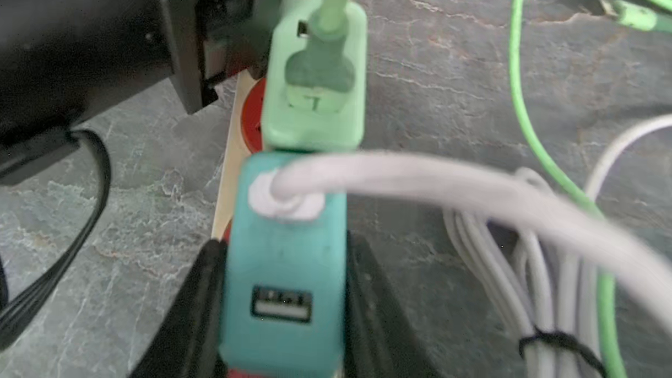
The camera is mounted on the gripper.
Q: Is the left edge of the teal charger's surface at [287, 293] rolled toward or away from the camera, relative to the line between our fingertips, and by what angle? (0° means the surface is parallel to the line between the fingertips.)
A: 6° away
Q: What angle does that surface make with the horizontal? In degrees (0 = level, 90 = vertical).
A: 8°
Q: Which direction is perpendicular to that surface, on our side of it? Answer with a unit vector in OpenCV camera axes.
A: (0.03, -0.02, -1.00)
